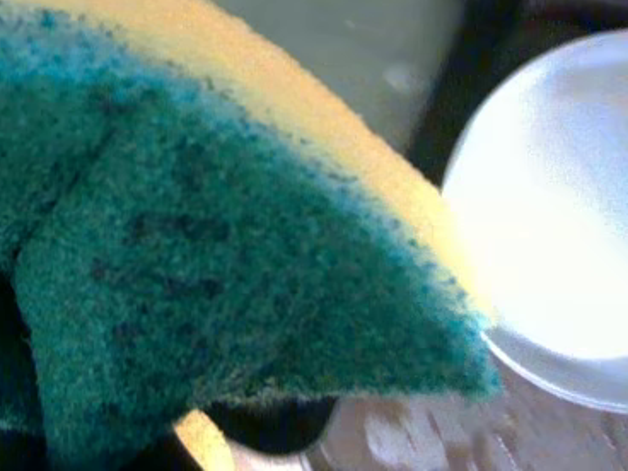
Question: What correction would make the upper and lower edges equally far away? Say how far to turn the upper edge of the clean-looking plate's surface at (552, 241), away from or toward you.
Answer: turn it away from me by 10°

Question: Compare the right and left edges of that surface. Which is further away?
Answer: right

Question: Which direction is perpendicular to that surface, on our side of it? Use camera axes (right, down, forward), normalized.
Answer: x=0.28, y=0.15, z=-0.95

